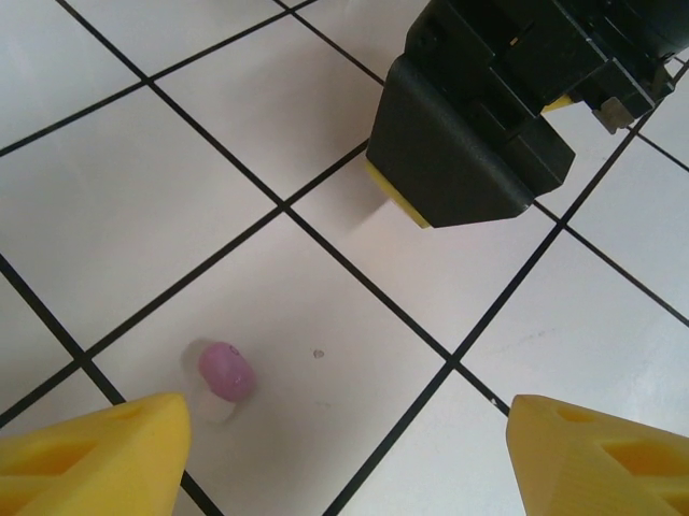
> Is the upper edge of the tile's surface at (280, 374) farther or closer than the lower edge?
farther
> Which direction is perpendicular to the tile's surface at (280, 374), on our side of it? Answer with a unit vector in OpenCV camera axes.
[0.17, -0.44, -0.88]
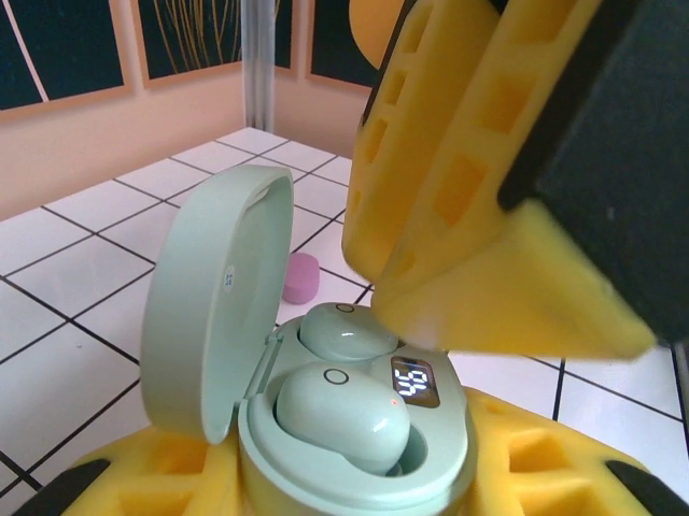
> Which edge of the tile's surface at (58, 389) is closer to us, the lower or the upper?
lower
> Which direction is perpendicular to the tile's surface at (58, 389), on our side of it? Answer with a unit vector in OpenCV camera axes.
[0.11, -0.81, -0.58]
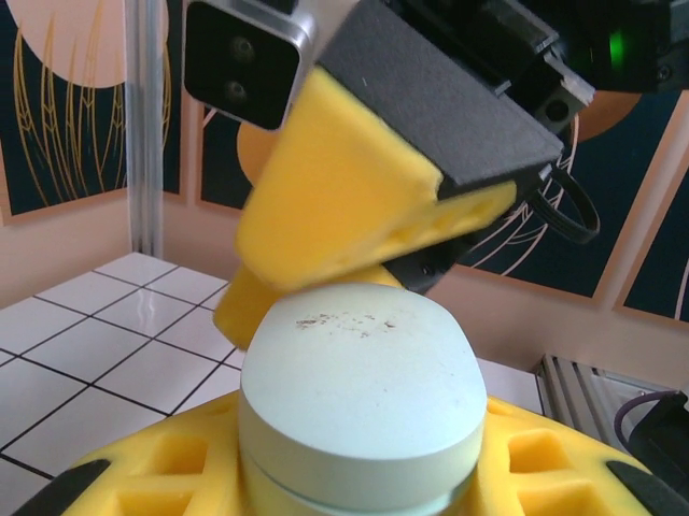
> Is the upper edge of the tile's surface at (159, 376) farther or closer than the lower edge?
farther
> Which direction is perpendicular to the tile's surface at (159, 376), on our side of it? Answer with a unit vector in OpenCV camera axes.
[0.17, -0.91, -0.38]
